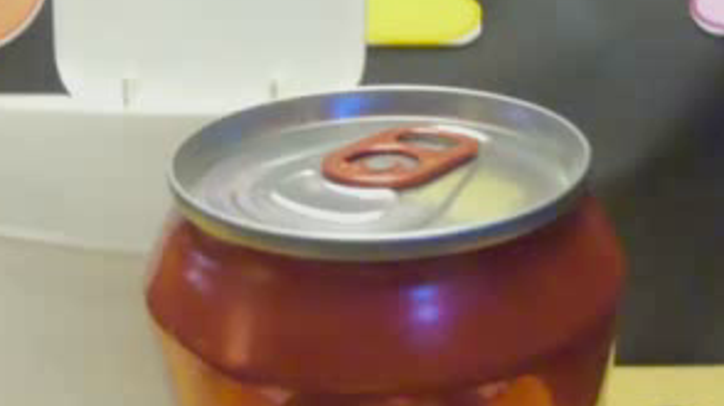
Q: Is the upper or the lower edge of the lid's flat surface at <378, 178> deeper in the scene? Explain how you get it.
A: Normal (right, down, forward): x=-0.06, y=-0.88, z=-0.48
Result: The upper edge.
